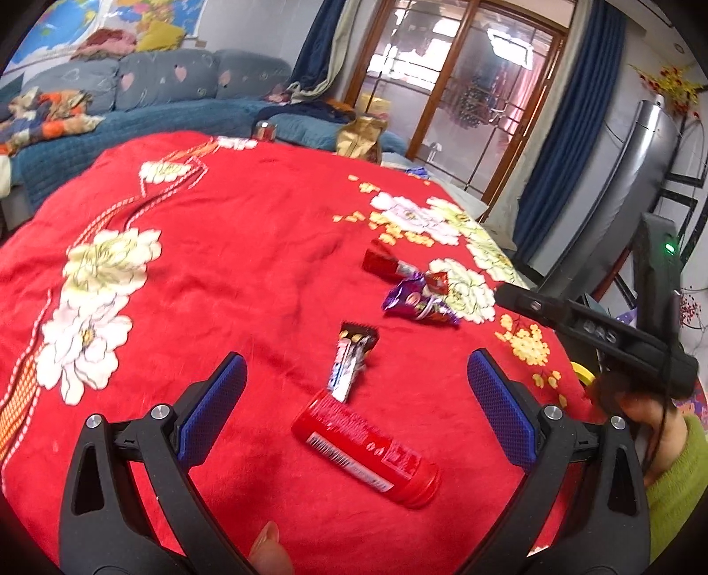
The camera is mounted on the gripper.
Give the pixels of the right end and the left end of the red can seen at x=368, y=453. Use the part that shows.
x=435, y=493 and x=305, y=407
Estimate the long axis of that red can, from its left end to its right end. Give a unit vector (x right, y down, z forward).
(0.79, 0.58, -0.19)
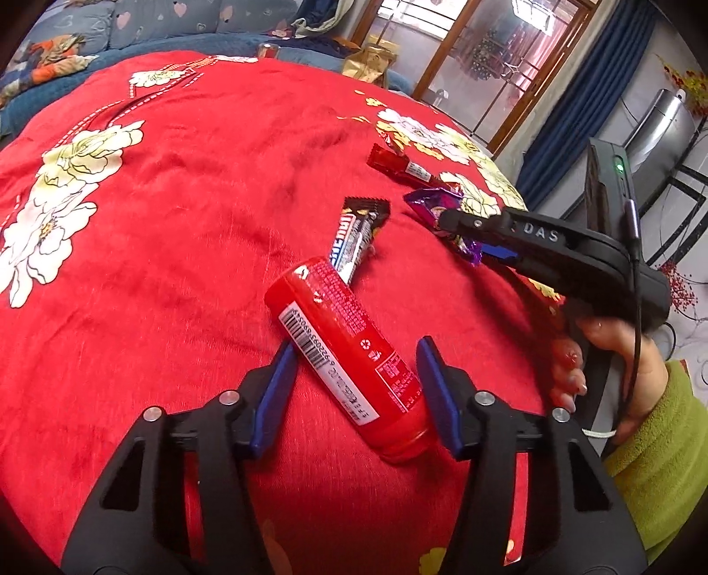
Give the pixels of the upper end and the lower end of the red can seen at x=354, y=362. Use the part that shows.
x=294, y=266 and x=418, y=454
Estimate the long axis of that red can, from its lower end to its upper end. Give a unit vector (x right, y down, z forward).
(-0.54, -0.83, 0.15)
